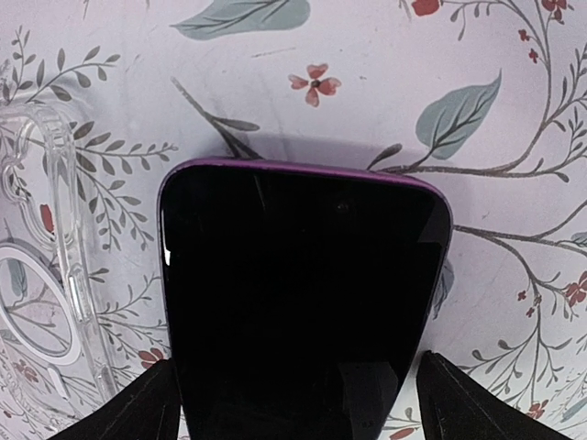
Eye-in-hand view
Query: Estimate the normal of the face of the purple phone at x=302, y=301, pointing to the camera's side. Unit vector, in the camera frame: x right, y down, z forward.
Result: x=-0.02, y=0.29, z=-0.96
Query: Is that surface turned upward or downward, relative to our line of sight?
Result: down
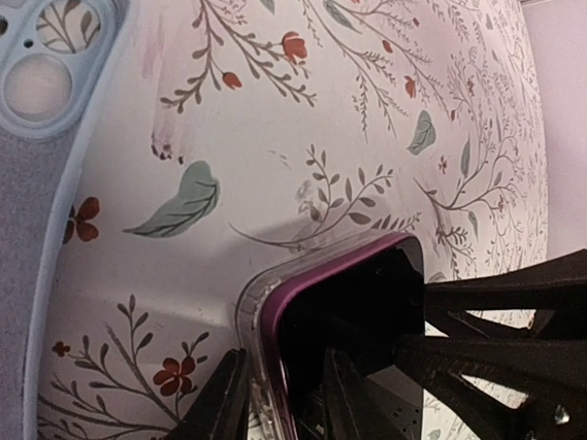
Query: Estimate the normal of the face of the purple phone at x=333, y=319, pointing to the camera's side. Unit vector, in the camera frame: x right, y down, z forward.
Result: x=0.61, y=0.00, z=-0.79
